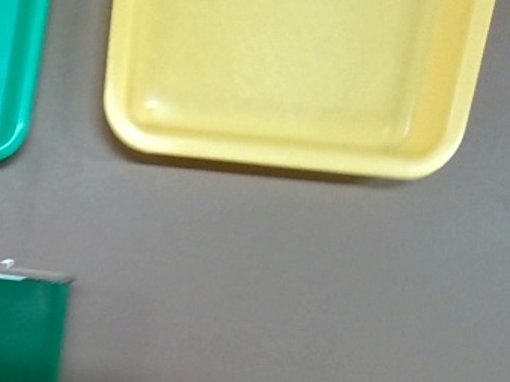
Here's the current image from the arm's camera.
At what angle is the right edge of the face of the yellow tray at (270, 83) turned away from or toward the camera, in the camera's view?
23° away.
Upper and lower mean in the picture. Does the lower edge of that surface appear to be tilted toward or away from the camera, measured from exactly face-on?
Toward.
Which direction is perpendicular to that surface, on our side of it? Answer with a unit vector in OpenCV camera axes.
x=0.38, y=-0.07, z=-0.92
